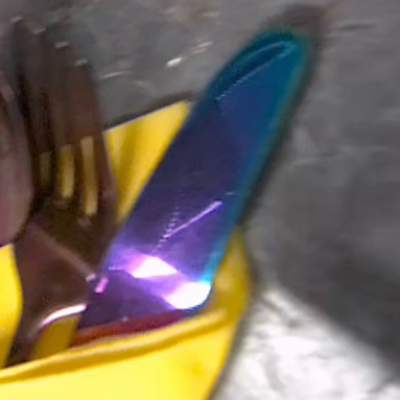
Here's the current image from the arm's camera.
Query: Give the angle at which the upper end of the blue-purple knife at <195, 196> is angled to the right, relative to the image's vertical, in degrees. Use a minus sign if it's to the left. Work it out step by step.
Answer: Ends: upper <289, 29>; lower <100, 364>
Result: 30
